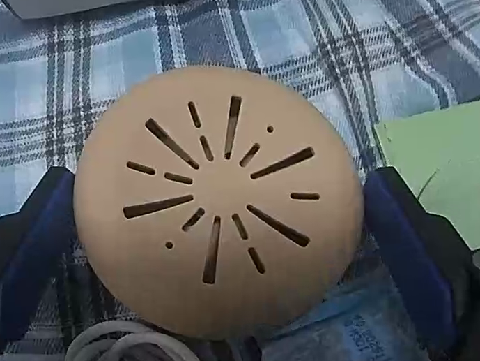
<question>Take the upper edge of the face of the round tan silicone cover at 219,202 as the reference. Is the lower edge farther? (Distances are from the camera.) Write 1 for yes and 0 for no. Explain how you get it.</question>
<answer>Normal (right, down, forward): (0.04, -0.29, -0.96)
Result: 0</answer>
